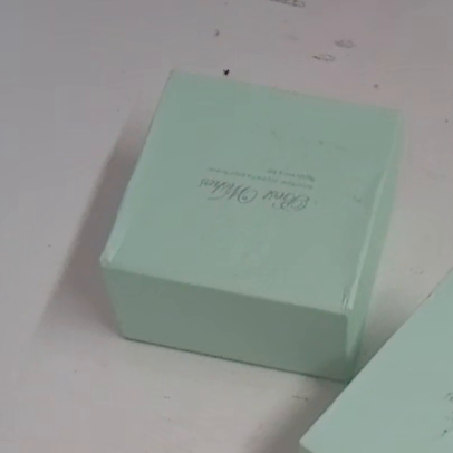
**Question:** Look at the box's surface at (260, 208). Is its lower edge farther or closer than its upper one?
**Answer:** closer

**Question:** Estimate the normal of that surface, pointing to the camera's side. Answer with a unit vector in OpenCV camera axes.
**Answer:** (-0.07, -0.70, -0.71)

